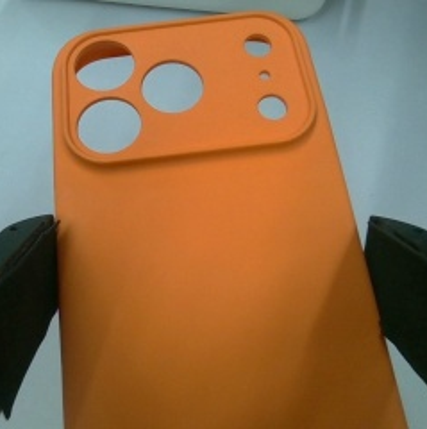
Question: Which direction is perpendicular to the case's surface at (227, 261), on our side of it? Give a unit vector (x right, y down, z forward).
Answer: (0.09, -0.27, -0.96)

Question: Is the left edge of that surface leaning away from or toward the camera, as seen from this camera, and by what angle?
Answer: Toward the camera by 7 degrees

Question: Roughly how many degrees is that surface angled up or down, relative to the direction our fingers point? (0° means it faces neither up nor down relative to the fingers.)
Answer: Up by 33 degrees

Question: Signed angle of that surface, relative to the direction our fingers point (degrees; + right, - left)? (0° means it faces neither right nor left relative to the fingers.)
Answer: -1

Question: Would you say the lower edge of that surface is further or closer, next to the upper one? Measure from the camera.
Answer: Closer

